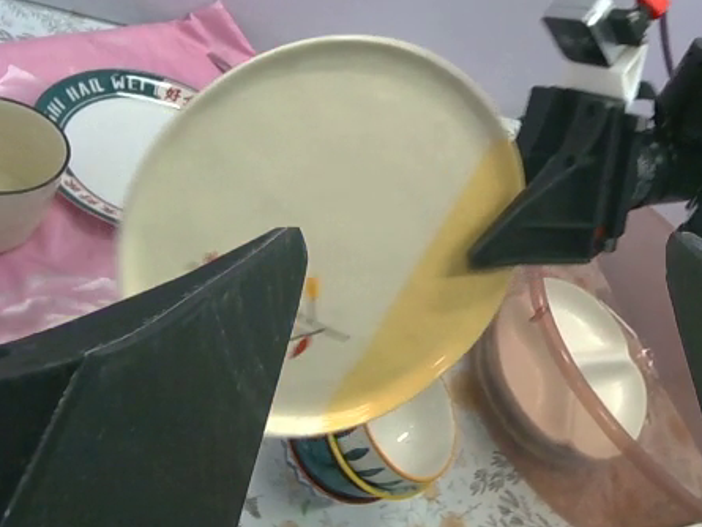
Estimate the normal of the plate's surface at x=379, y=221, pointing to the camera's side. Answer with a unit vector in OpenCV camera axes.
[0.22, 0.40, -0.89]

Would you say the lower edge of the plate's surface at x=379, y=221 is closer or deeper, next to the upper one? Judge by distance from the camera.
Deeper

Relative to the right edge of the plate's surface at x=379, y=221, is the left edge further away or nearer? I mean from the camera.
Nearer

